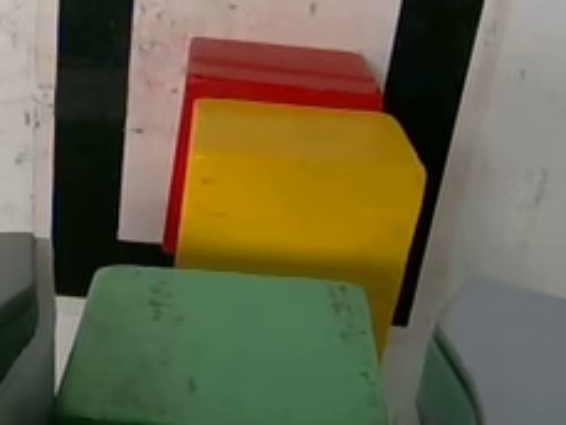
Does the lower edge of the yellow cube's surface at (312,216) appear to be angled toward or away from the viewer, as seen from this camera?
away
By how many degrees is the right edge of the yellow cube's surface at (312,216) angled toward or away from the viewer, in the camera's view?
5° away
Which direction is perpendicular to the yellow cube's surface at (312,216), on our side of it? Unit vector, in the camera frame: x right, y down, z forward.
(0.07, 0.16, -0.98)
